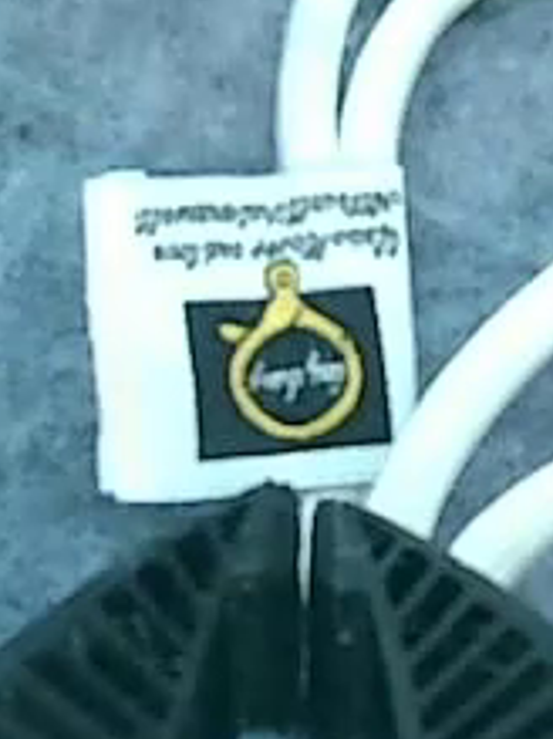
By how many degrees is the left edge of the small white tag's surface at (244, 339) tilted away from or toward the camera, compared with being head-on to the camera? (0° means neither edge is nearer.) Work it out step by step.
Normal (right, down, forward): x=-0.11, y=0.01, z=-0.99
Result: away by 7°
